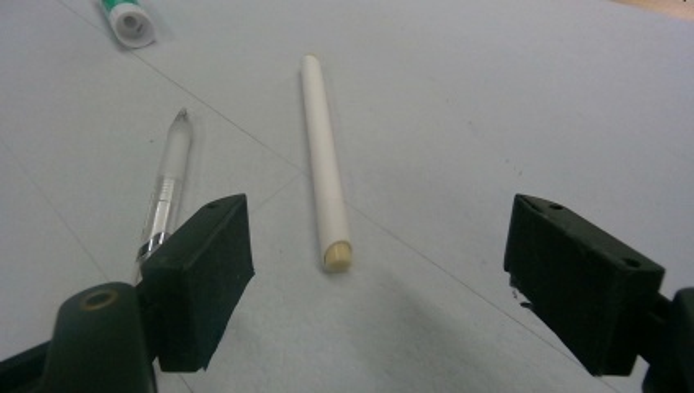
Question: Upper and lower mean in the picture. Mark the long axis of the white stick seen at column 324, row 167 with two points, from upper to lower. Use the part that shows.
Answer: column 309, row 56 and column 338, row 273

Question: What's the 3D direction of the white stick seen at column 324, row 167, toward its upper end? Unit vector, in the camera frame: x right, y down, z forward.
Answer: x=-0.14, y=-0.76, z=0.63

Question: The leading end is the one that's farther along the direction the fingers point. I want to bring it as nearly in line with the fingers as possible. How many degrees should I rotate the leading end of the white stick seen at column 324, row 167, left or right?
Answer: turn it right by 9 degrees

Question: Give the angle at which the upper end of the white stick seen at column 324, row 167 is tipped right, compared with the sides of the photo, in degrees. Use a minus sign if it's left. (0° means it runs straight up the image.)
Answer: -8

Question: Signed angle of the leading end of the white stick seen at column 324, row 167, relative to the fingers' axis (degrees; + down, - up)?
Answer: -32

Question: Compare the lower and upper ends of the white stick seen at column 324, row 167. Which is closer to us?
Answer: lower

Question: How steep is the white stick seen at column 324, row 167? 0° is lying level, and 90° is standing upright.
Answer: 2 degrees

